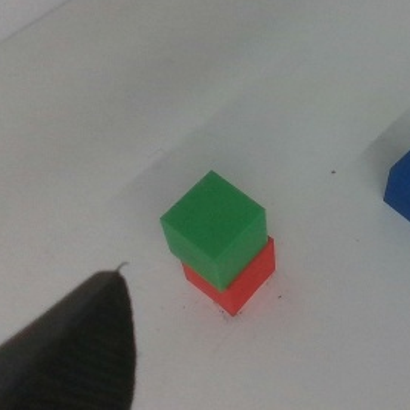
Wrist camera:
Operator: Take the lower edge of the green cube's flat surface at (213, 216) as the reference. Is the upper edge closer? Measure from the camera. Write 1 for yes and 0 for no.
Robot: 0
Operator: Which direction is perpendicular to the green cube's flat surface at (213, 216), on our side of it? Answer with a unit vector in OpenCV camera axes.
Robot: (-0.13, -0.42, -0.90)
